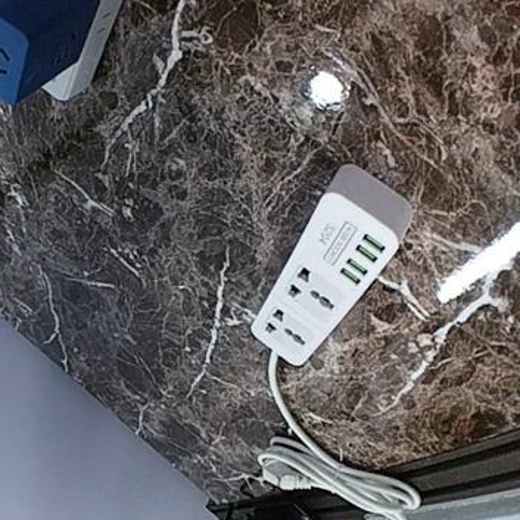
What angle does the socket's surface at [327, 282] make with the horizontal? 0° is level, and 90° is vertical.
0°
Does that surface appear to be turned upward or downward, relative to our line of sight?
down
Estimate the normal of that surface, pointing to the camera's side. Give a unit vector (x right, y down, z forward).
x=-0.47, y=0.60, z=-0.64
